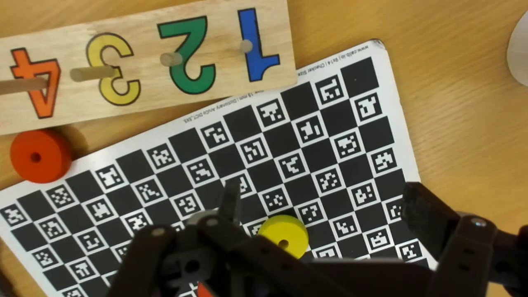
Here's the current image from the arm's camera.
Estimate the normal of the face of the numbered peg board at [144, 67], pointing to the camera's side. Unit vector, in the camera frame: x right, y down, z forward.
(0.00, 0.32, -0.95)
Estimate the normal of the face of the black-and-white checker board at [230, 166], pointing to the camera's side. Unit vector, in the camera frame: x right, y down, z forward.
(0.00, 0.31, -0.95)
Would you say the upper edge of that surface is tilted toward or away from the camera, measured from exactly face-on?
Toward
